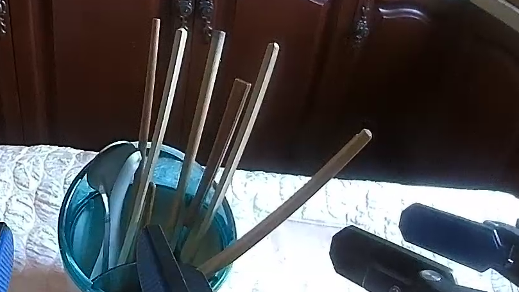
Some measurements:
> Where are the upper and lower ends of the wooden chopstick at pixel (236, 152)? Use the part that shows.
(275, 43) and (189, 257)
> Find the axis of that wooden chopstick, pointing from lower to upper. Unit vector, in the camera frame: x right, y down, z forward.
[0.38, -0.88, -0.27]
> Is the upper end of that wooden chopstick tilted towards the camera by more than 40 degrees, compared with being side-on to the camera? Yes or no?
No.
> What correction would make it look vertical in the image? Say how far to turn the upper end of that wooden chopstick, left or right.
Turn it left by 22 degrees.
